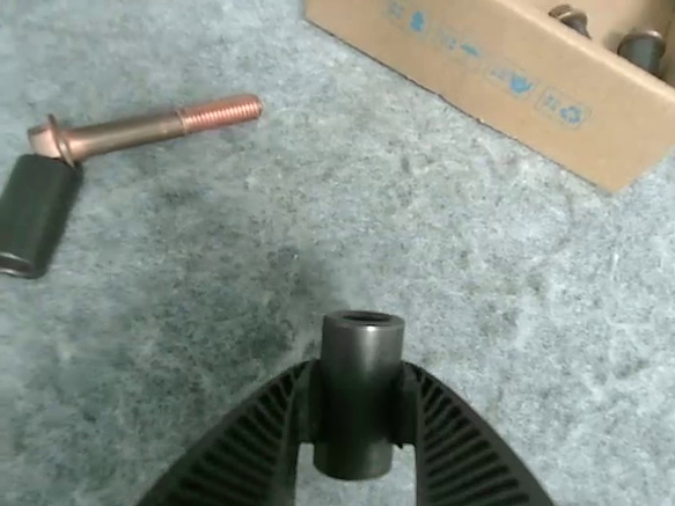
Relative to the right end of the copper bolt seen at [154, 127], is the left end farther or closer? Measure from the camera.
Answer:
closer
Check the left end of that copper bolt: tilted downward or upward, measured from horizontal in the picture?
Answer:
down
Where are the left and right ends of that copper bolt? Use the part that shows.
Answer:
[34, 154] and [261, 104]
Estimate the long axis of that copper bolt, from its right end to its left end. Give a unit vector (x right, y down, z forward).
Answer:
(-0.85, 0.34, -0.40)
